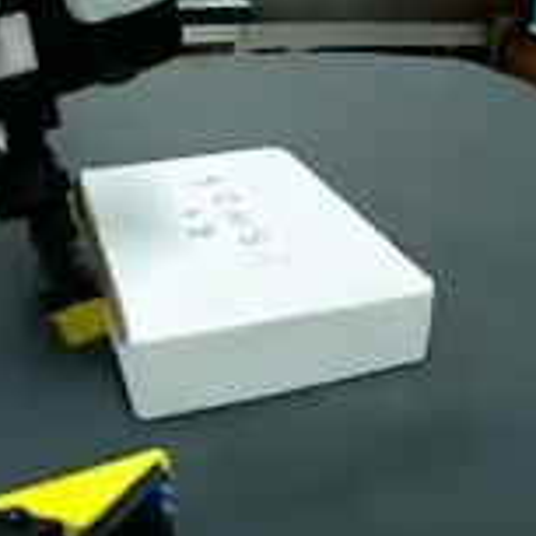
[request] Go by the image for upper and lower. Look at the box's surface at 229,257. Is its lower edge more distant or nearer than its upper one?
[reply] nearer
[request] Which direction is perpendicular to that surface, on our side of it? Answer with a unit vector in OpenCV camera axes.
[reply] x=-0.01, y=-0.87, z=-0.49
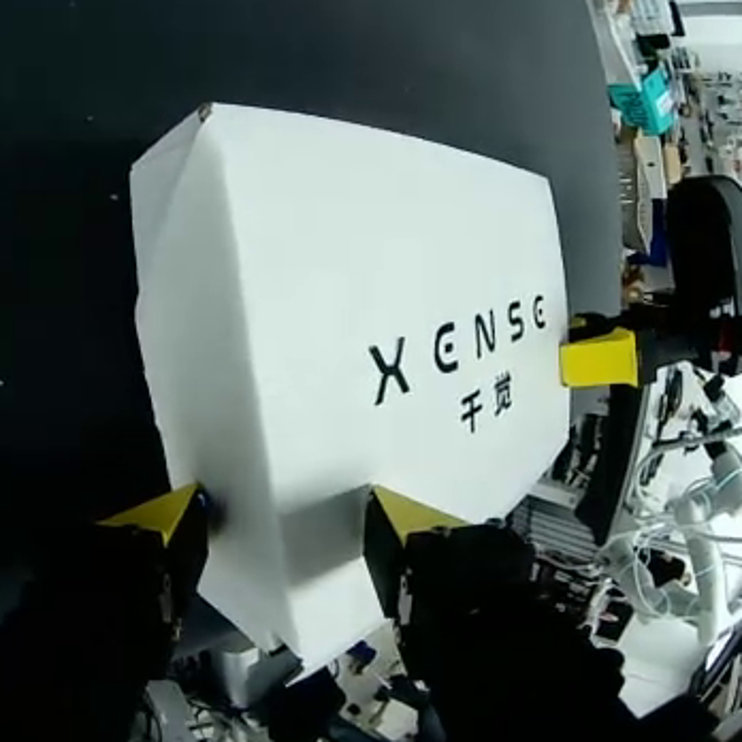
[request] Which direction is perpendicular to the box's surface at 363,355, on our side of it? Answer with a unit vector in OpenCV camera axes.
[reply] x=0.75, y=0.08, z=-0.65
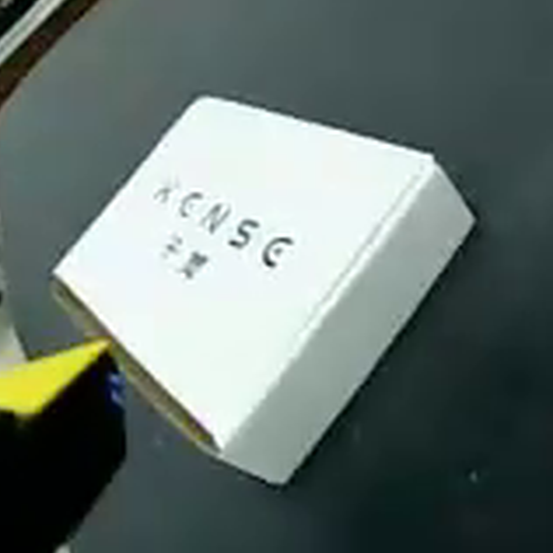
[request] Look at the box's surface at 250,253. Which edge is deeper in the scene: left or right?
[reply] the left edge
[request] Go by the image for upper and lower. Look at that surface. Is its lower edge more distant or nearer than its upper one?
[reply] nearer
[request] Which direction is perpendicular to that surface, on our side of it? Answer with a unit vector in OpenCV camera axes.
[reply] x=-0.58, y=-0.50, z=-0.65
